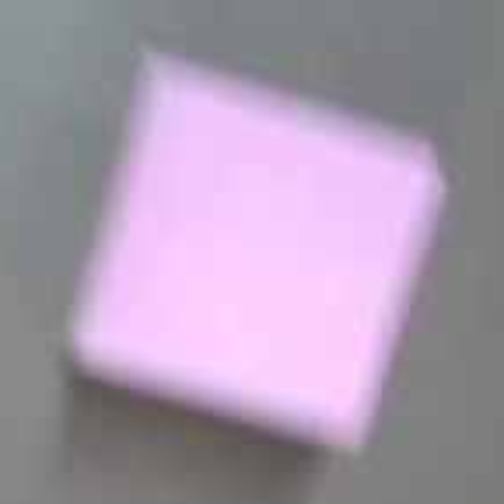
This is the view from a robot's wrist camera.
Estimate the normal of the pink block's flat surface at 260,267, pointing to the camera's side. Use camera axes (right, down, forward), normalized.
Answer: [0.16, -0.10, -0.98]
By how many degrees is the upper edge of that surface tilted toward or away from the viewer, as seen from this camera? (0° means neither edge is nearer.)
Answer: Away by 5°.
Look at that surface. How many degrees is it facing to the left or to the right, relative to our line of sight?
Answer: Right by 10°.
